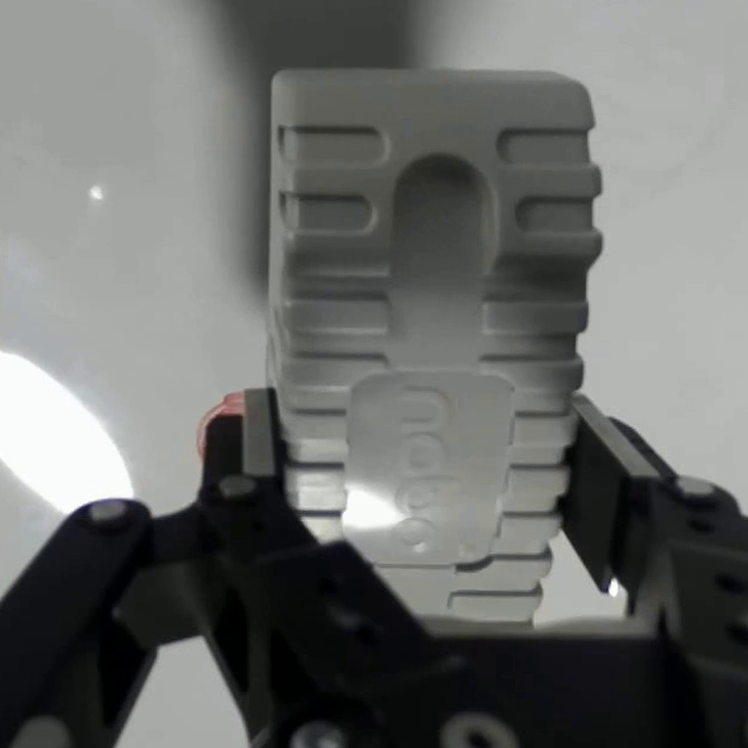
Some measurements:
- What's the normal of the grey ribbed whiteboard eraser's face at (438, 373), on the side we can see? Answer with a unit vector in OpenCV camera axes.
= (0.20, 0.29, -0.93)
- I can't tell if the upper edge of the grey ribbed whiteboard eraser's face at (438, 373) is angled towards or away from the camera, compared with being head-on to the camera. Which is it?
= towards
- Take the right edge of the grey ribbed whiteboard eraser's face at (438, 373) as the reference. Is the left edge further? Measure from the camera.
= no
